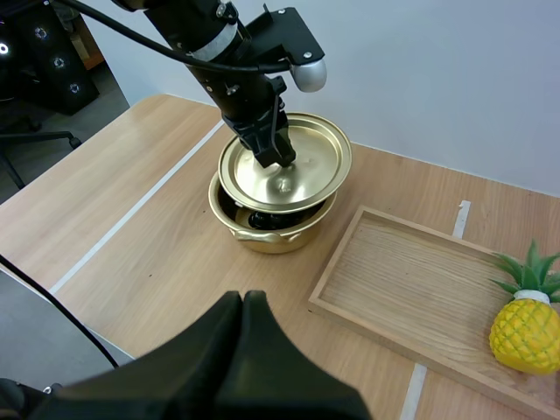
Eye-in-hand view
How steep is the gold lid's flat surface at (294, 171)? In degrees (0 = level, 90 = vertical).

6 degrees.

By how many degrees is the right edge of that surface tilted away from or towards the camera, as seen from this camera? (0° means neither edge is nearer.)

Towards the camera by 6 degrees.

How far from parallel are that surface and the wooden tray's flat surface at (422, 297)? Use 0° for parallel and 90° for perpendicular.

5 degrees.

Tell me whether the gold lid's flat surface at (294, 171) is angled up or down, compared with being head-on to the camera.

Up.

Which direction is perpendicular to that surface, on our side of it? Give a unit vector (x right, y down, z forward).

(-0.11, -0.57, -0.81)

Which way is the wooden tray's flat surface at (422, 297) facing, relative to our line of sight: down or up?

Up.

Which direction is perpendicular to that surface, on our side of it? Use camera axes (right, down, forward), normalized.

(-0.10, -0.64, -0.76)

